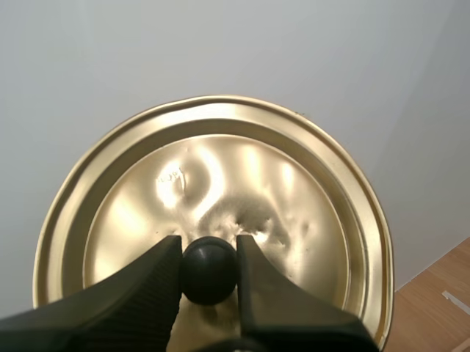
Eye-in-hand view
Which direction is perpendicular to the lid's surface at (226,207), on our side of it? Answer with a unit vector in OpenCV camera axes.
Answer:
x=-0.06, y=-0.12, z=-0.99
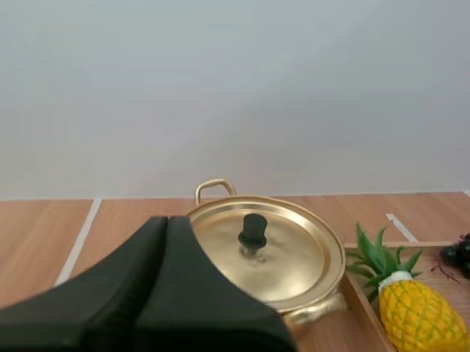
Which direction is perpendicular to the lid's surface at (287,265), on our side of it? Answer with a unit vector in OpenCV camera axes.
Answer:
x=0.06, y=-0.87, z=-0.49
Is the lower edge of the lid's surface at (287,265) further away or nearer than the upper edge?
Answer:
nearer
